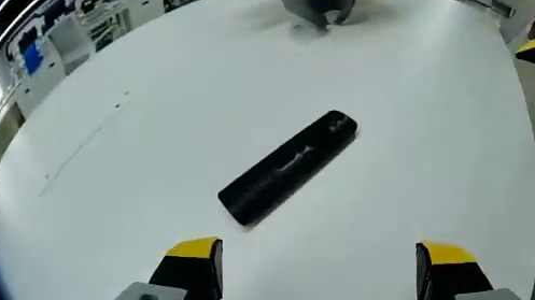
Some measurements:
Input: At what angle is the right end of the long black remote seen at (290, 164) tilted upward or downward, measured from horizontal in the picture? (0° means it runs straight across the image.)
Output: Upward by 37°
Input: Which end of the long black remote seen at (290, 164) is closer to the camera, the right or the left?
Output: The left end
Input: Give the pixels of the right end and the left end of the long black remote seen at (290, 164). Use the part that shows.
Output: (352, 117) and (228, 211)
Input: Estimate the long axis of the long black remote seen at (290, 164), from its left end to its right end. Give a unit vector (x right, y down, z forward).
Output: (0.79, -0.54, 0.29)
